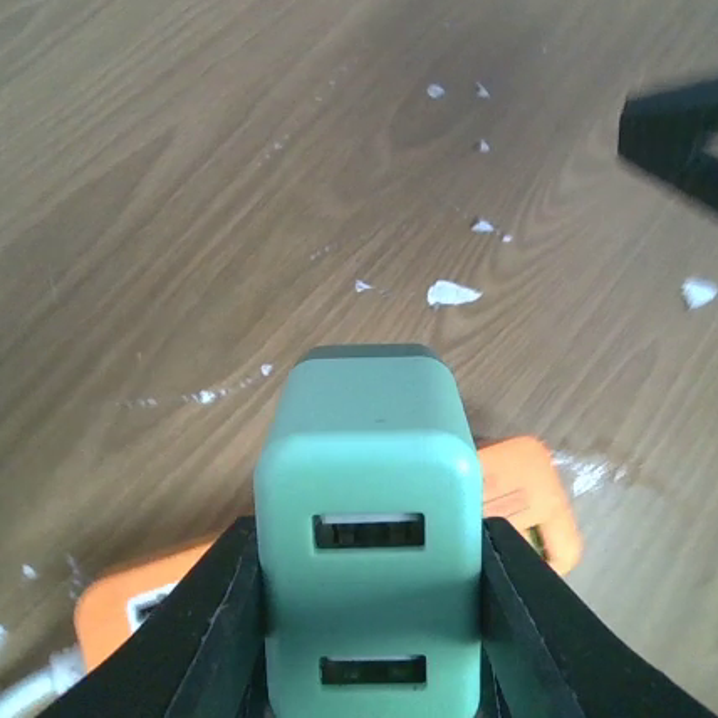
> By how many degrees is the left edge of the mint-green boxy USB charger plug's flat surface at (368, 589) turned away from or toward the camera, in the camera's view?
0 deg.
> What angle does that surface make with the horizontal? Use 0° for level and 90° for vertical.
26 deg.
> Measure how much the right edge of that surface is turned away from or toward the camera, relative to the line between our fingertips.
0 deg.
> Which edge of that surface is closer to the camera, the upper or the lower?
Upper.
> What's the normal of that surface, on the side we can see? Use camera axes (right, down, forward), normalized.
[-0.02, 0.21, -0.98]
